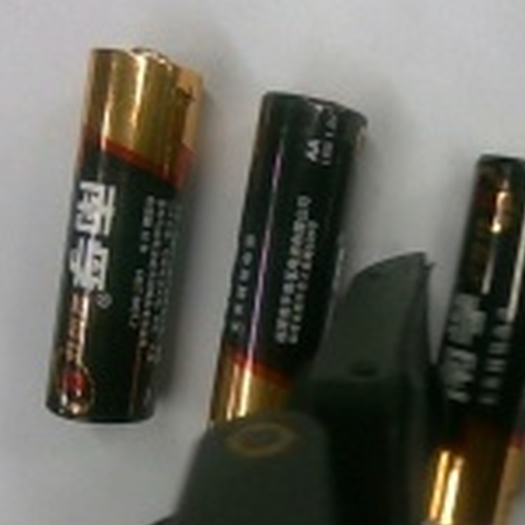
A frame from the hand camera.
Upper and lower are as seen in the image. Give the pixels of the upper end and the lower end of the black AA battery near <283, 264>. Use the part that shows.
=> <319, 99> and <248, 428>
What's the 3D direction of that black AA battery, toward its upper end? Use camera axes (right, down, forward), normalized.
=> (0.21, -0.97, -0.11)
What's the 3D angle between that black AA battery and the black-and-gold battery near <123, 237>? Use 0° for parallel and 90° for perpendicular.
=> 3°
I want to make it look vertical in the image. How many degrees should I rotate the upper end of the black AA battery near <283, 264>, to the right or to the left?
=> Turn it to the left by 12°
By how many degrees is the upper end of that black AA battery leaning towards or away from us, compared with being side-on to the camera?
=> Towards us by 6°
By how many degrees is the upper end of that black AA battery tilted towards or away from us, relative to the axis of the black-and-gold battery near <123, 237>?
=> Towards us by 3°
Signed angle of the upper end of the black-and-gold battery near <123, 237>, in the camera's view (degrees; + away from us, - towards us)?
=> -3
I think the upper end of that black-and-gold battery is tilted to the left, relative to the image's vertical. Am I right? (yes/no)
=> No
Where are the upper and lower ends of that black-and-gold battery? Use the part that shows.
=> <156, 52> and <91, 419>
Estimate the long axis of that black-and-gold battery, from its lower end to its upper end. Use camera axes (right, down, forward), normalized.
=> (0.19, -0.98, -0.05)
